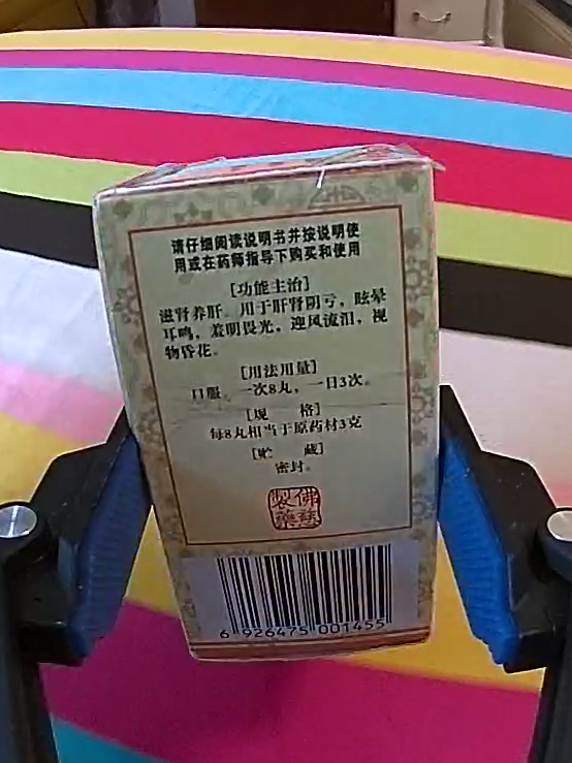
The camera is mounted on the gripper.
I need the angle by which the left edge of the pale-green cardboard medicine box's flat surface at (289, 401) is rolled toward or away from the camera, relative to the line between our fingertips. toward by 1°
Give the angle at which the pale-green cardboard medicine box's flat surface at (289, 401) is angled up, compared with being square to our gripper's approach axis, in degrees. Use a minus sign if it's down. 3
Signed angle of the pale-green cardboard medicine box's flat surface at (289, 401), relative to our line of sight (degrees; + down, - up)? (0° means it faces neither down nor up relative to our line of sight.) 26
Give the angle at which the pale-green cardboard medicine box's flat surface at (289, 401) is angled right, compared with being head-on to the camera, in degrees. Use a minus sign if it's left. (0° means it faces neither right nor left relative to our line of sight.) 0
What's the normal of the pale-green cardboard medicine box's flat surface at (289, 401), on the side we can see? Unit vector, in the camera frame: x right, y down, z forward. (0.00, 0.41, -0.91)
